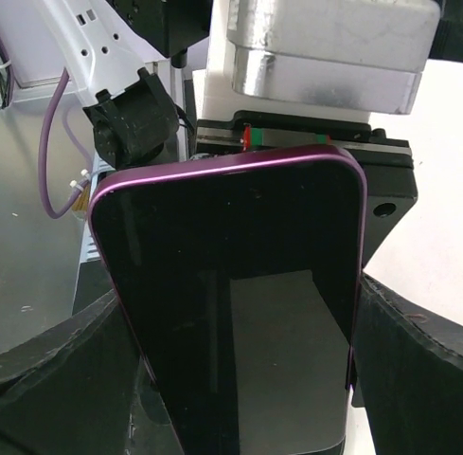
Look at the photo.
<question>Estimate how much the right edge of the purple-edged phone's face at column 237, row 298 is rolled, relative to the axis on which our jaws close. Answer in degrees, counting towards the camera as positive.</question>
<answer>-6</answer>
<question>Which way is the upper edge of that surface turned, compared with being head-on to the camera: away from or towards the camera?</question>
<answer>Towards</answer>
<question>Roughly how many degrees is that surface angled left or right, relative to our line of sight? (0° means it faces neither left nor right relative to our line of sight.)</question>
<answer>Right by 6 degrees</answer>
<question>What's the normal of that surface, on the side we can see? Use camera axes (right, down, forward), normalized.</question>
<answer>(0.07, 0.50, -0.86)</answer>
